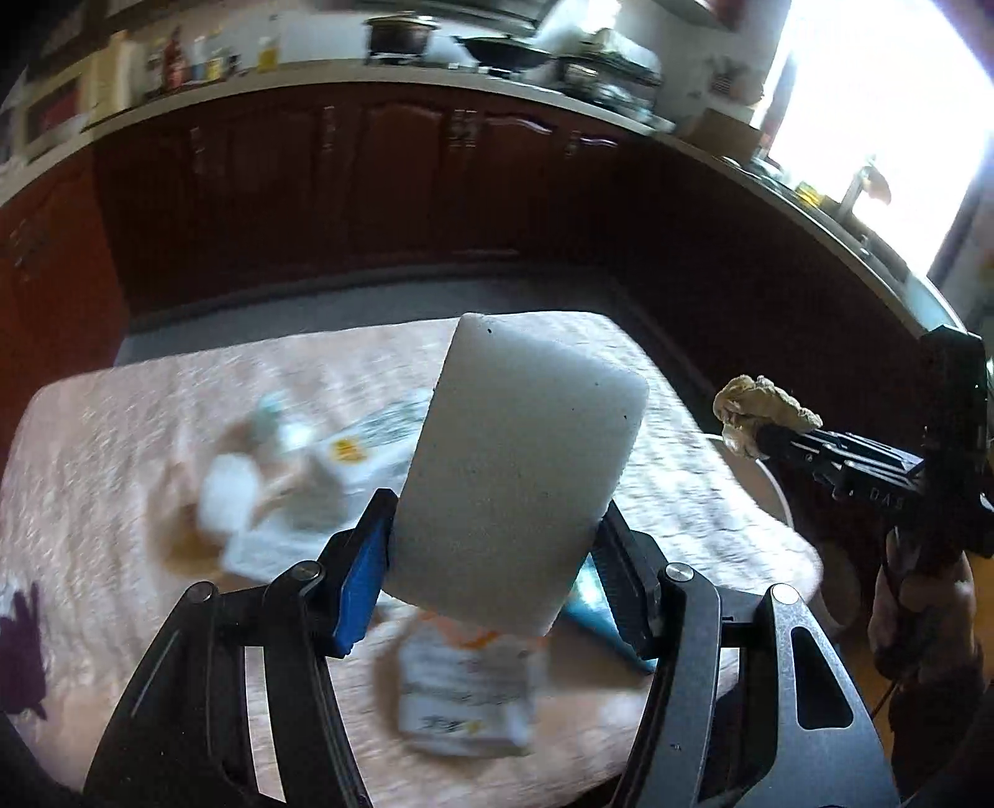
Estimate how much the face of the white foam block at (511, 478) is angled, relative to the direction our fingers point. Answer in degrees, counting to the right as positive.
-4
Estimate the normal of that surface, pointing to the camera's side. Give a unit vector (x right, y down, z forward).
x=-0.03, y=0.04, z=-1.00
